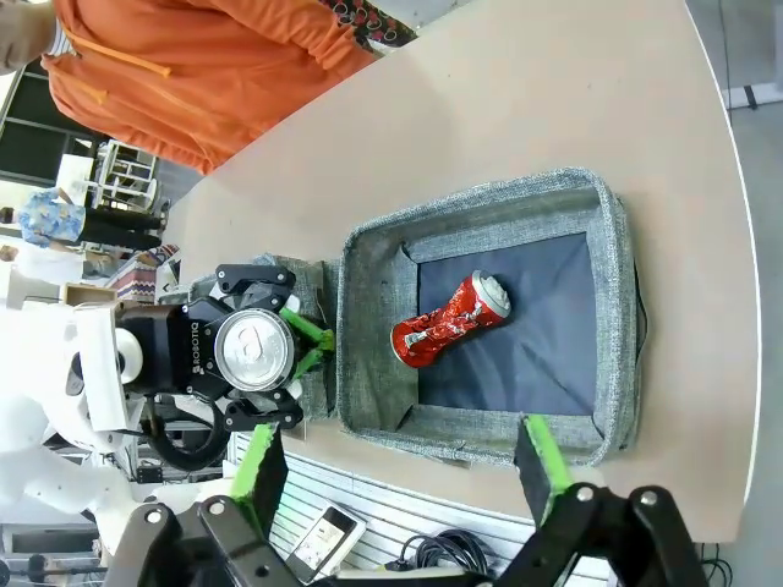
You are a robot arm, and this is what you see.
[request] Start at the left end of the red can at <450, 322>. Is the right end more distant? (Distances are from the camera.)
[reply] no
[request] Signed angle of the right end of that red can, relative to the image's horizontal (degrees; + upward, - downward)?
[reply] 32
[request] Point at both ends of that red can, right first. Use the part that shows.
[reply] <503, 288> and <396, 355>
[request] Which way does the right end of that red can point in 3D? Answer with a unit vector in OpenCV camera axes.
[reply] [0.68, -0.50, -0.54]
